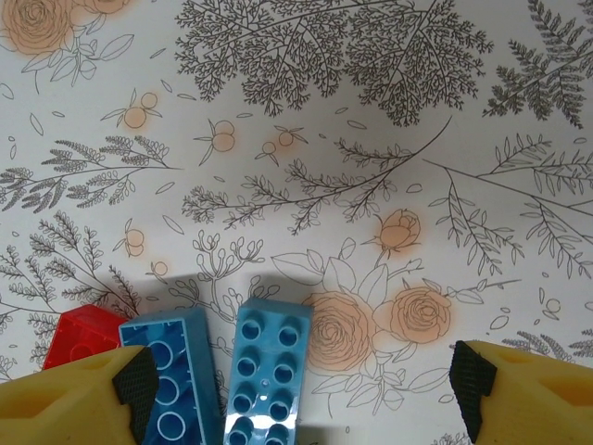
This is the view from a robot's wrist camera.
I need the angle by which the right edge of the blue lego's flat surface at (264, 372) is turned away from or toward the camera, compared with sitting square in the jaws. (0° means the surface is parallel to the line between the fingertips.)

toward the camera by 8 deg

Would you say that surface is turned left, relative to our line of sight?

yes

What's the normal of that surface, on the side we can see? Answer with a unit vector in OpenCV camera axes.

x=-0.15, y=0.06, z=-0.99

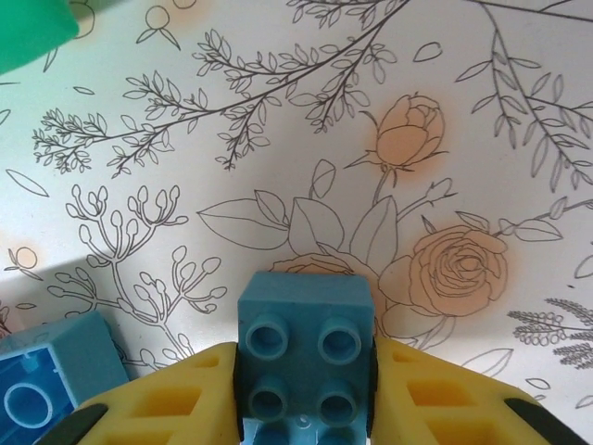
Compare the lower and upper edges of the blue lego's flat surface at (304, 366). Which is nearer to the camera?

the upper edge

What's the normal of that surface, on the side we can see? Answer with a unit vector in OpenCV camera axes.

x=-0.08, y=0.18, z=-0.98

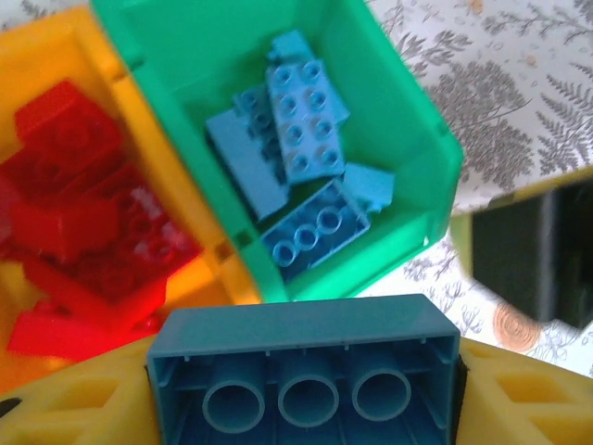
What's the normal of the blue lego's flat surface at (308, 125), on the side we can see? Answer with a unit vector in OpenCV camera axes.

x=0.05, y=-0.05, z=-1.00

